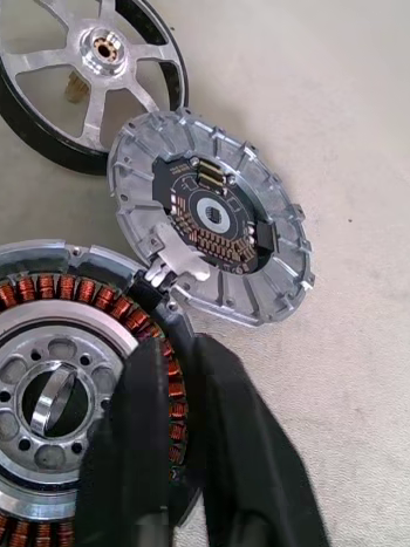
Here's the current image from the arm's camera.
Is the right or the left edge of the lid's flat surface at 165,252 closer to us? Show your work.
Normal (right, down, forward): x=0.62, y=-0.48, z=-0.63
Result: the left edge
